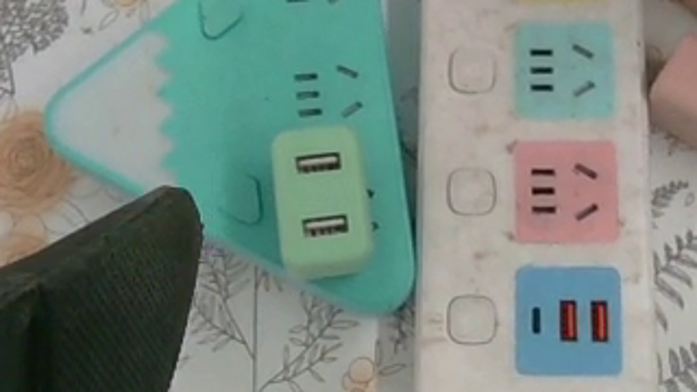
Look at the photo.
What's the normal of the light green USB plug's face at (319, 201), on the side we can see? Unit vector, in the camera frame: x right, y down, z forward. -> x=-0.09, y=-0.13, z=-0.99
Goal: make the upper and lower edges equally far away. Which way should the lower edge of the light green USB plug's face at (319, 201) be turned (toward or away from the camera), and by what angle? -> Turn it away from the camera by 7 degrees
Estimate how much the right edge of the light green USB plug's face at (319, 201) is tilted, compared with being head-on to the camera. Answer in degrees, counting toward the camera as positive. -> 7
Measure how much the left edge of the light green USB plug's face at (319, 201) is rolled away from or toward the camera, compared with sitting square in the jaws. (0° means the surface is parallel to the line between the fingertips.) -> Toward the camera by 3 degrees
